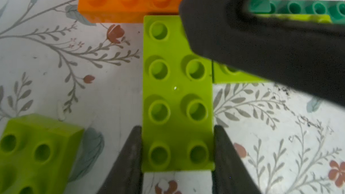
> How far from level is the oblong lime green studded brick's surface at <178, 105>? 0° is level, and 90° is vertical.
1°
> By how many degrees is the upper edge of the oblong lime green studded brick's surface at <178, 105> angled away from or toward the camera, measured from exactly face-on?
Toward the camera by 4°
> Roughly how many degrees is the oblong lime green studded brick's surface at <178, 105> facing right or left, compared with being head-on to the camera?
Right by 3°
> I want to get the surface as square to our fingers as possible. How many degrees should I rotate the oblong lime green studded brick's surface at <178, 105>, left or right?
Turn it left by 5°
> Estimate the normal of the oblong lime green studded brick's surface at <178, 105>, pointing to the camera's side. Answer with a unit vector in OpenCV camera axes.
x=0.02, y=0.03, z=-1.00
